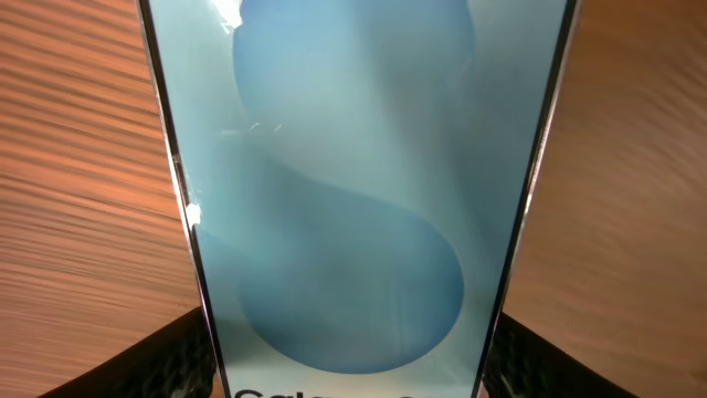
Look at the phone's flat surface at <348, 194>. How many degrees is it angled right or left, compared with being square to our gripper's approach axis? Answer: 1° right
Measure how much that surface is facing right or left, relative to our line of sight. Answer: 0°
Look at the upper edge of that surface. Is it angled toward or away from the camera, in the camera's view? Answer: Toward the camera
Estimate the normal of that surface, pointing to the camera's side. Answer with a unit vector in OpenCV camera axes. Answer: (0.01, 0.40, -0.92)
